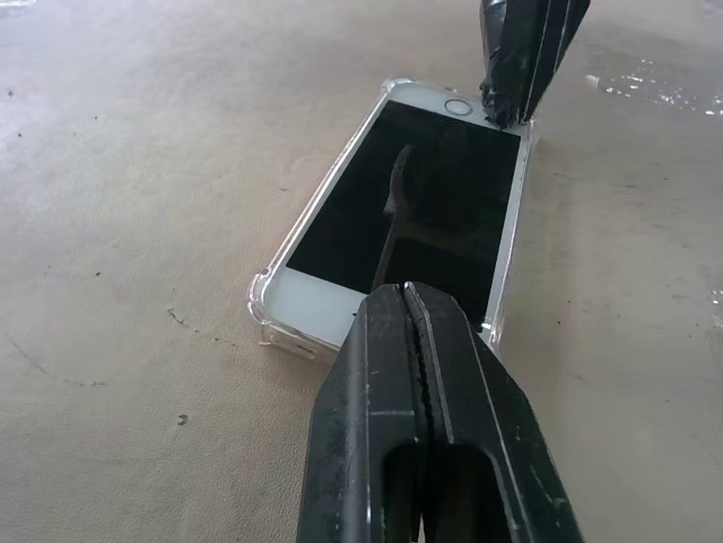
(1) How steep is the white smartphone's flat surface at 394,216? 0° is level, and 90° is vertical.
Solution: 1 degree.
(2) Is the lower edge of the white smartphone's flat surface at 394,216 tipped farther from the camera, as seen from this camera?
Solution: No.
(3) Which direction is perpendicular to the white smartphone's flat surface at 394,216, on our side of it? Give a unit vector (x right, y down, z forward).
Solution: x=0.06, y=-0.59, z=-0.80
